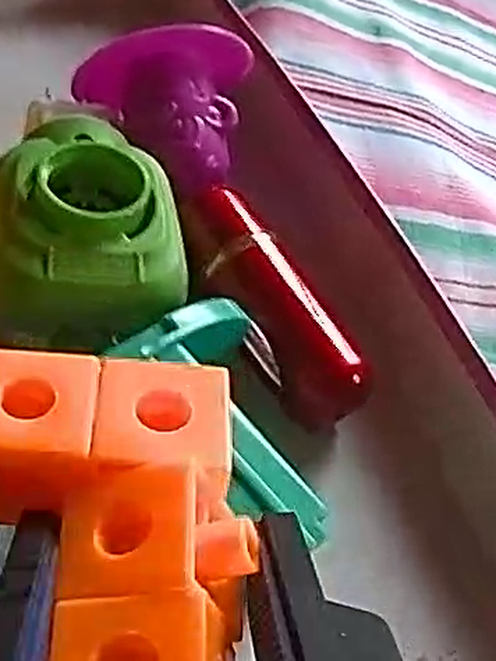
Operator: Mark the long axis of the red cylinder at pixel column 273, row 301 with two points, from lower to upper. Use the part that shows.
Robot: column 350, row 413 and column 195, row 191
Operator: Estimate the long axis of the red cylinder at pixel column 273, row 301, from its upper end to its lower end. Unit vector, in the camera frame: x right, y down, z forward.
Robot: (0.53, 0.78, -0.34)
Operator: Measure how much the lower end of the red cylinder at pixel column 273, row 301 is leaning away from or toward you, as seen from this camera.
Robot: 21° toward me
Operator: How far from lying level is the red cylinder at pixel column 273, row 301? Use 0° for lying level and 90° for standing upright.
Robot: 3°
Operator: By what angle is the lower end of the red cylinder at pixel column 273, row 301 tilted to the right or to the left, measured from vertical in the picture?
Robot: 35° to the right
